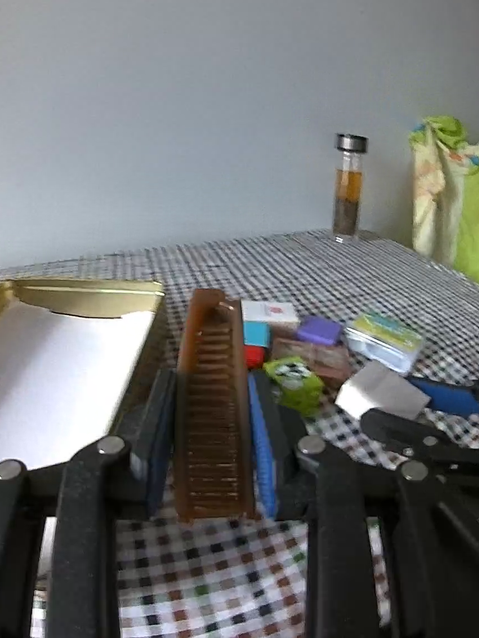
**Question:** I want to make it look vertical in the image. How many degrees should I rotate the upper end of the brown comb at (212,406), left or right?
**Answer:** Turn it 1° right

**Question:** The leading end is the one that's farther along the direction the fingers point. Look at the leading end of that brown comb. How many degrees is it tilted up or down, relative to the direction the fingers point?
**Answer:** 29° up

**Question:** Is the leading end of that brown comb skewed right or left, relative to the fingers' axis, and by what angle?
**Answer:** 1° left

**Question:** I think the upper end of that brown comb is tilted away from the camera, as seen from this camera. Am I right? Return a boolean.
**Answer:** True

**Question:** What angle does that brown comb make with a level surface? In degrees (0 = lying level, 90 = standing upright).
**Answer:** 17°

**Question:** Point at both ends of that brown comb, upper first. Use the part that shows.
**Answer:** (210,288) and (215,522)

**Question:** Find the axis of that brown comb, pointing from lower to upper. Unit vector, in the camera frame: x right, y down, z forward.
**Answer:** x=-0.07, y=-0.75, z=0.65

